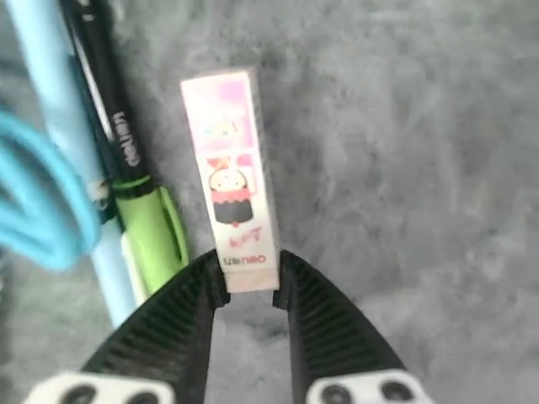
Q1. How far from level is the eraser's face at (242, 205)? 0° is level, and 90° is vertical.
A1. 4 degrees.

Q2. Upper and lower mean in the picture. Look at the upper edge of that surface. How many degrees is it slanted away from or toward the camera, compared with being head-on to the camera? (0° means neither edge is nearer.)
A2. 28 degrees toward the camera.

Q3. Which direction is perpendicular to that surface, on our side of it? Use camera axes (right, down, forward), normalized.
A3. (-0.05, 0.47, -0.88)

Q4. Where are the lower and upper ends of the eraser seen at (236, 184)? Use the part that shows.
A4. (252, 293) and (219, 71)

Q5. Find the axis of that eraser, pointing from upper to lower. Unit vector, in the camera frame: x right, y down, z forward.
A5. (0.10, 0.89, 0.45)

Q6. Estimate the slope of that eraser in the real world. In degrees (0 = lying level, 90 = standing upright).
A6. 3 degrees.

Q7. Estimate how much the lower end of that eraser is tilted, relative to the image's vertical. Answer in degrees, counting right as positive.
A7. 9

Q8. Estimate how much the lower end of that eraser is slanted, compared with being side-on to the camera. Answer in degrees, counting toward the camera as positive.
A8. -26

